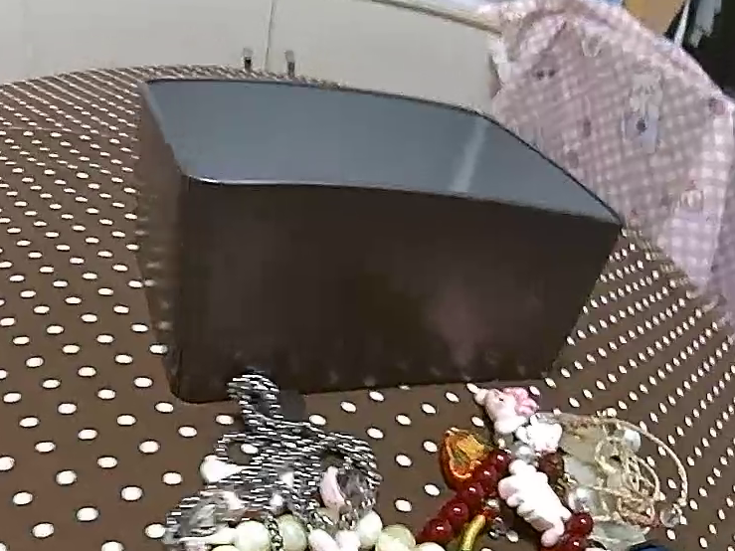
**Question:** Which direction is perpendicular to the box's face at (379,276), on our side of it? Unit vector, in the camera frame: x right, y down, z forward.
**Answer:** [0.39, 0.56, -0.74]

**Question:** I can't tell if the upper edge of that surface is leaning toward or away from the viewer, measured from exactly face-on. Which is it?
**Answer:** toward the viewer

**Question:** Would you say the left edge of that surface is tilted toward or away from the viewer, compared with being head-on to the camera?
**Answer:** toward the viewer

